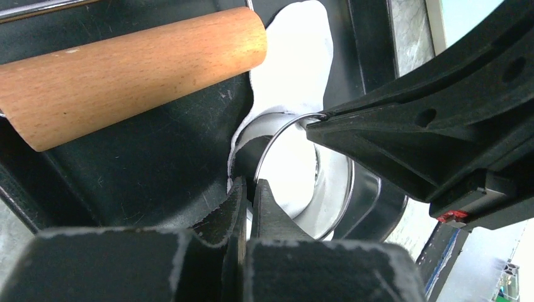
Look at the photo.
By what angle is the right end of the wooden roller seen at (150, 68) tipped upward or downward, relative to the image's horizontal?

18 deg upward

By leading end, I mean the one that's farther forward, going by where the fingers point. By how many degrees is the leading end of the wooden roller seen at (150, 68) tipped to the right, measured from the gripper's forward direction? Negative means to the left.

48

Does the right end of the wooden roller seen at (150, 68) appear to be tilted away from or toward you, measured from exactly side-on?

away from me

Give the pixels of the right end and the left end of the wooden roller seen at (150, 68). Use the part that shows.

(265, 31) and (5, 116)

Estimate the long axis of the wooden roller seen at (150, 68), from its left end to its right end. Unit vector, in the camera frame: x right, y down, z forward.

(0.75, -0.46, 0.48)

